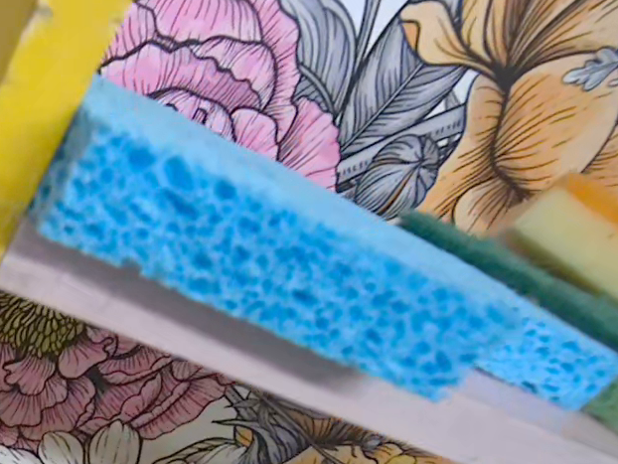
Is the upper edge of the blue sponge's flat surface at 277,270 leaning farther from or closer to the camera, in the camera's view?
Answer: Closer.
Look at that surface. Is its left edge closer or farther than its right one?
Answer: Closer.
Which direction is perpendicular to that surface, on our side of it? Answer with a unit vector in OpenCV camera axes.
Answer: (0.50, 0.34, -0.80)
